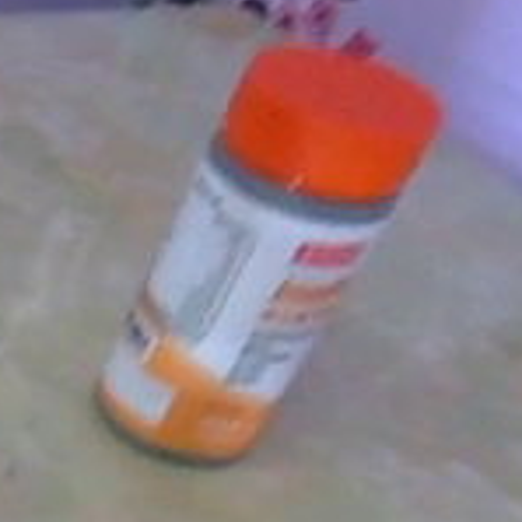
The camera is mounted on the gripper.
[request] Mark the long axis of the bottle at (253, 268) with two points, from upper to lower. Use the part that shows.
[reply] (368, 58) and (153, 452)
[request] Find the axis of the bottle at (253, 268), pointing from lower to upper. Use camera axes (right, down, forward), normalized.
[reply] [0.39, -0.84, -0.38]
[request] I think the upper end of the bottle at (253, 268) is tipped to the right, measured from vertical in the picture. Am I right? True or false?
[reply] true
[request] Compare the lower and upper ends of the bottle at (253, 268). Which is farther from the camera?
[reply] lower
